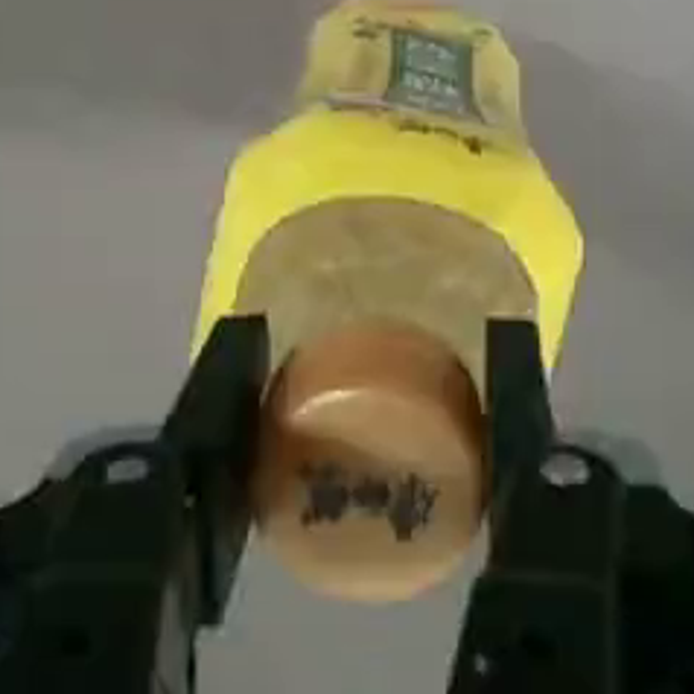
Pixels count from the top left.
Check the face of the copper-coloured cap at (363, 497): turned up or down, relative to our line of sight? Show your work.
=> Normal (right, down, forward): [-0.01, 0.38, -0.93]
Result: down
